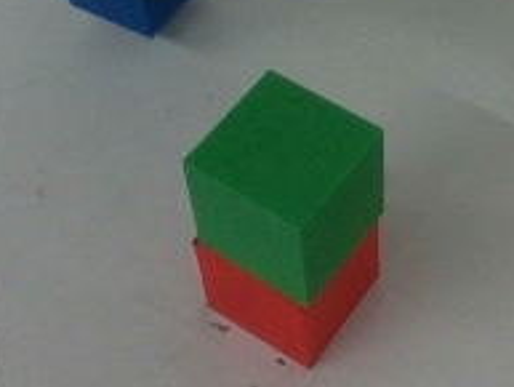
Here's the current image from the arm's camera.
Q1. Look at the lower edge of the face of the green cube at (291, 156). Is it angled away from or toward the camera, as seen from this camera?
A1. toward

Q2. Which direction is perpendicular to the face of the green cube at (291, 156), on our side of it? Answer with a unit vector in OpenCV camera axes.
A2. x=-0.06, y=-0.53, z=-0.84

